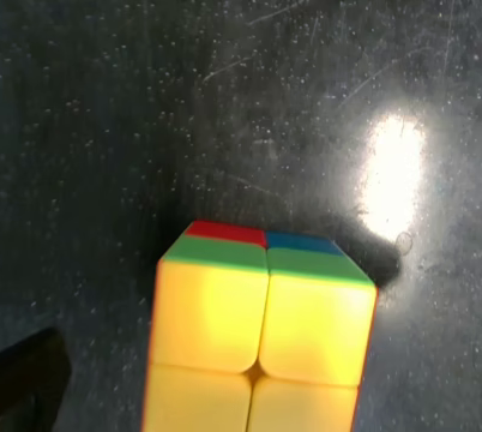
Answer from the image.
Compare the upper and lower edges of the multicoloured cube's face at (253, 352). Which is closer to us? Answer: Upper
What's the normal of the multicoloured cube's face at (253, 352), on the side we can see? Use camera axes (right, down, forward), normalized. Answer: x=-0.02, y=0.14, z=-0.99
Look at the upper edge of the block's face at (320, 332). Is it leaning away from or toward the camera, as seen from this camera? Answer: Toward
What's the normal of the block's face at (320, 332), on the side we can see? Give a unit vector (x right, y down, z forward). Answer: x=-0.03, y=0.14, z=-0.99
